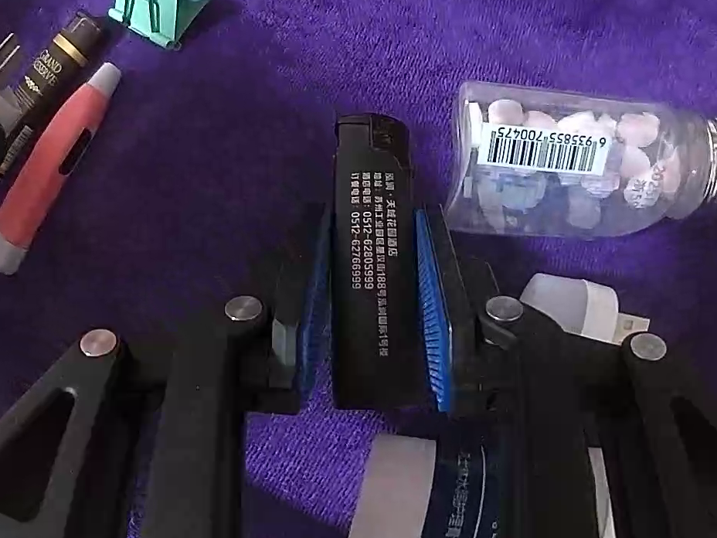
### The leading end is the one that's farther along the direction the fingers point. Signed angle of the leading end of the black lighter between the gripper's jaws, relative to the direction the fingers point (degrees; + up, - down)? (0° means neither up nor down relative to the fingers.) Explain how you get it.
Ends: upper [363, 113]; lower [383, 411]
Axis, lower to upper (right, down, forward): (-0.05, -0.98, 0.18)
Fingers: (0.03, -0.58, 0.81)
Result: 45

